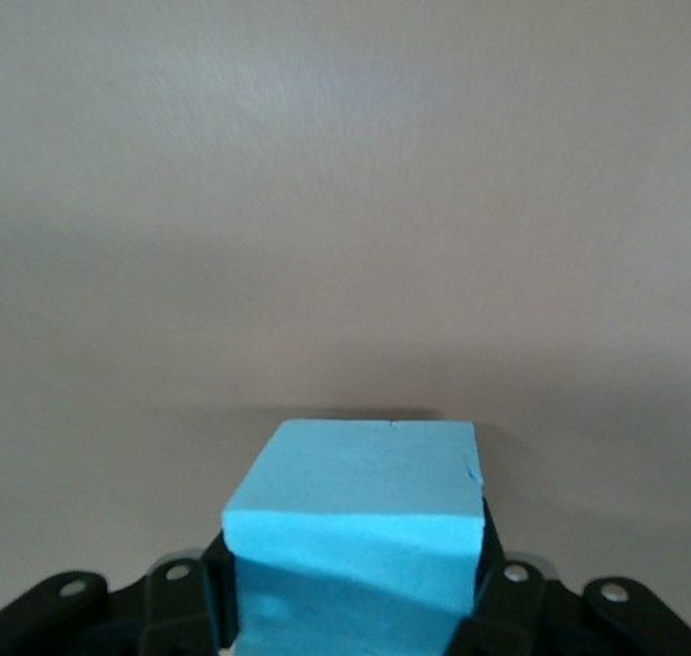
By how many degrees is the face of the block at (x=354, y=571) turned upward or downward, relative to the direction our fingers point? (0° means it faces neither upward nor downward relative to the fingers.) down by 4°
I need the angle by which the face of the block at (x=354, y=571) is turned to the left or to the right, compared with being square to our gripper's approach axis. left by 2°
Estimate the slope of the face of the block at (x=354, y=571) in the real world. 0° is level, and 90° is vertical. 3°
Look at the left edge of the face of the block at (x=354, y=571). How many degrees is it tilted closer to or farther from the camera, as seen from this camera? farther by 7°
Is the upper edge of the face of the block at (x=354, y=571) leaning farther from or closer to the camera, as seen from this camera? closer
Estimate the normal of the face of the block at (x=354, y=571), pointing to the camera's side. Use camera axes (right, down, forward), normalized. (-0.13, 0.17, -0.98)
